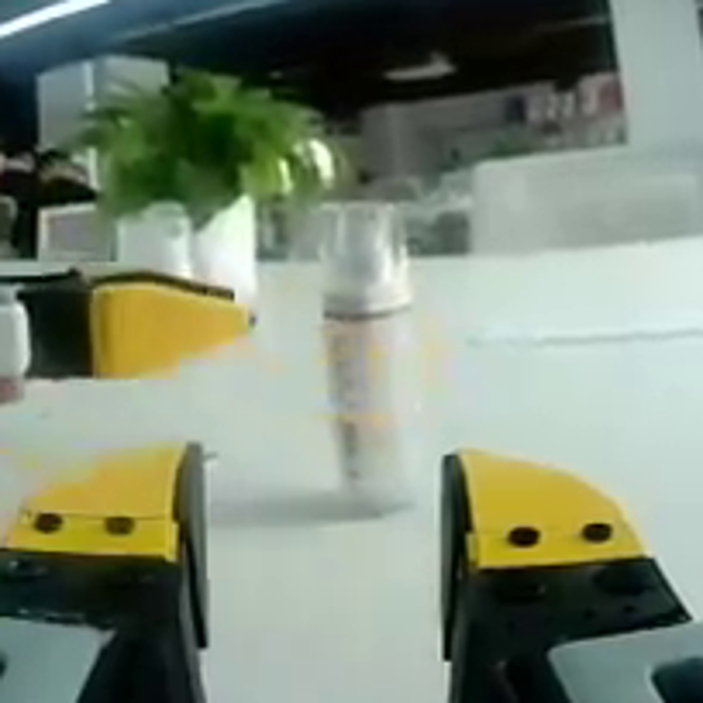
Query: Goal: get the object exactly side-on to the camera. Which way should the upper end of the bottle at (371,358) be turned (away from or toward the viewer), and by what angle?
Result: Turn it 17 degrees away from the viewer.
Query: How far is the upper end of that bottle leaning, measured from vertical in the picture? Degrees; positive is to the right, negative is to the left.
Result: -1
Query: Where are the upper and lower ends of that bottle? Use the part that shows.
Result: (367,204) and (375,511)
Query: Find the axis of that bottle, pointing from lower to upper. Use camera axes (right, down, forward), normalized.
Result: (-0.03, -0.96, -0.27)
